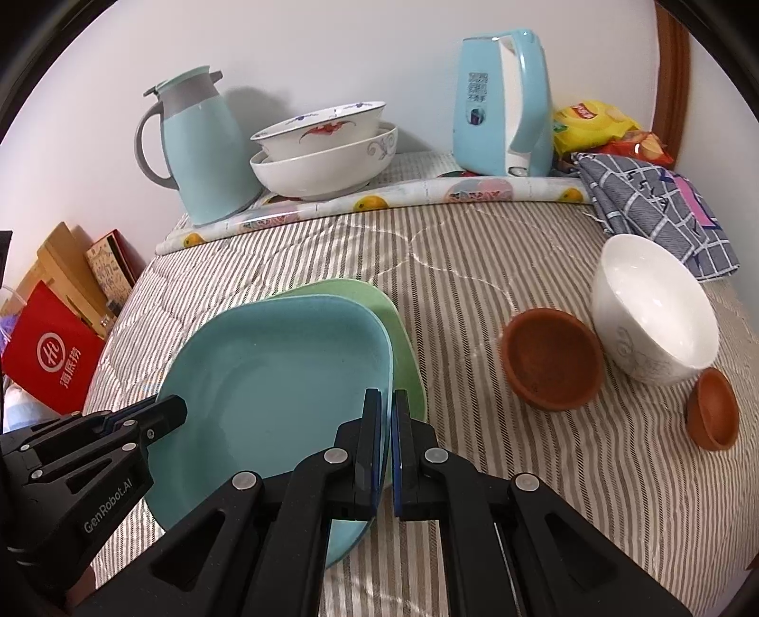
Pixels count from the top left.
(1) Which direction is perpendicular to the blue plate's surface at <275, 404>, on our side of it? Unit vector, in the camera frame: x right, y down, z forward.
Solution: (-0.17, -0.57, -0.80)
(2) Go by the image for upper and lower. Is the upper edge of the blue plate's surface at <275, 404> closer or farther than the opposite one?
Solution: farther
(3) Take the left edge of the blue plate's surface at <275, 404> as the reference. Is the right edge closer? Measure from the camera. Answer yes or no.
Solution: yes
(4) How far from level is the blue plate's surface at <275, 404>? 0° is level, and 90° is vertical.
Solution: 5°
